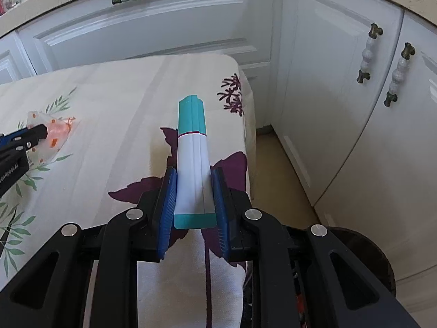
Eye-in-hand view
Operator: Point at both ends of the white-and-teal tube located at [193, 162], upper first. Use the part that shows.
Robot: [191, 95] and [194, 228]
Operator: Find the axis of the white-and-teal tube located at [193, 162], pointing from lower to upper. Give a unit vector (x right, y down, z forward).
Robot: (-0.08, -0.91, 0.41)
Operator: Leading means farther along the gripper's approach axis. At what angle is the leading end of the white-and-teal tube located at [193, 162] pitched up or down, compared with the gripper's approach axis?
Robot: 39° up.
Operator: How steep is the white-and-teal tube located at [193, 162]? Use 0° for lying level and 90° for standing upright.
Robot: 11°.
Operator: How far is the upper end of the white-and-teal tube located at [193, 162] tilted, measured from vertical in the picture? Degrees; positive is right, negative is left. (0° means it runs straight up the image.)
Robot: -1
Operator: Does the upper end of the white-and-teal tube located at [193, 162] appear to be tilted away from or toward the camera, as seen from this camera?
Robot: Away from the camera.
